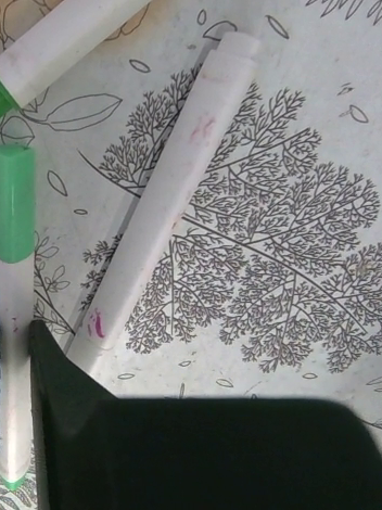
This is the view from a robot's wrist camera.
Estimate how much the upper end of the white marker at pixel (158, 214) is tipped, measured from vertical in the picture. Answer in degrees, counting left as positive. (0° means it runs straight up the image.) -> -27
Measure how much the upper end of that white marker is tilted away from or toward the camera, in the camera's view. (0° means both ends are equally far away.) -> toward by 13 degrees
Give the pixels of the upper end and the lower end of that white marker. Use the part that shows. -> (247, 35) and (81, 368)
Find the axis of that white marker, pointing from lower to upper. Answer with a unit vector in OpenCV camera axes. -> (0.45, -0.86, -0.24)
